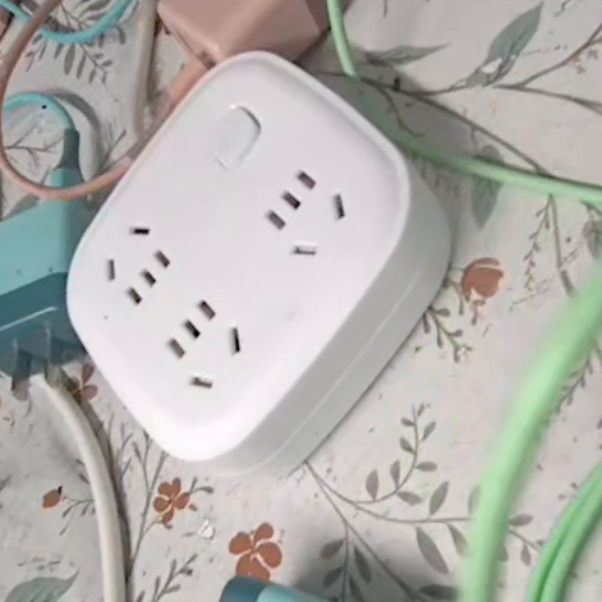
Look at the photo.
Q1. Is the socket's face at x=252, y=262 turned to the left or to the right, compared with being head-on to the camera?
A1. left

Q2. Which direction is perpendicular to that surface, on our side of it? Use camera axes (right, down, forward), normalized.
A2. (-0.53, -0.38, -0.76)

